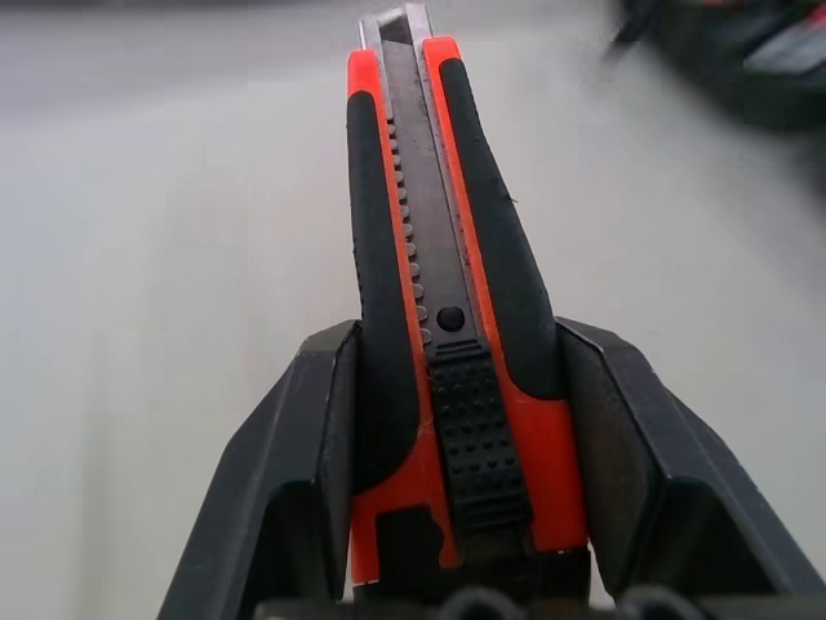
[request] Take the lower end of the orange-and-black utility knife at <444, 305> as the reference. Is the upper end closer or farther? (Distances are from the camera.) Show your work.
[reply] Ends: upper <395, 6>; lower <491, 603>
Axis, lower to upper (right, down, forward): [-0.11, -0.87, 0.48]
Result: Farther
